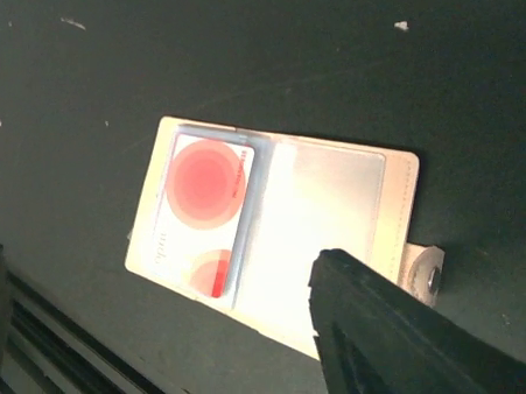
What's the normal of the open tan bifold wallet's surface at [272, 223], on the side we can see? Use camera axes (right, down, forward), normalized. x=-0.40, y=-0.09, z=-0.91
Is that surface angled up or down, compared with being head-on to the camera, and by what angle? up by 3 degrees
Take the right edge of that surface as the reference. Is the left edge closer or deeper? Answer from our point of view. deeper
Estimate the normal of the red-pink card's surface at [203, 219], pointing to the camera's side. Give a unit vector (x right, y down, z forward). x=-0.45, y=-0.09, z=-0.89
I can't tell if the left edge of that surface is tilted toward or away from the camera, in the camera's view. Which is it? away from the camera
